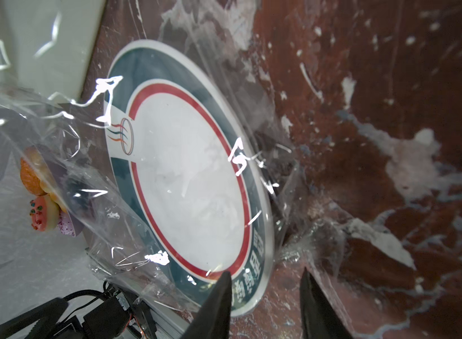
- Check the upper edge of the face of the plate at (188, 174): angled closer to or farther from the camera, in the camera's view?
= Closer
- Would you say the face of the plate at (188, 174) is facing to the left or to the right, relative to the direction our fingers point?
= Left
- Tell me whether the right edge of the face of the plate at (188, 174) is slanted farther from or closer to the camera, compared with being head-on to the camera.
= Closer
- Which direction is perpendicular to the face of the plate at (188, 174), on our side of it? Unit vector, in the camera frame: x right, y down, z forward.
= x=-0.68, y=0.28, z=-0.68
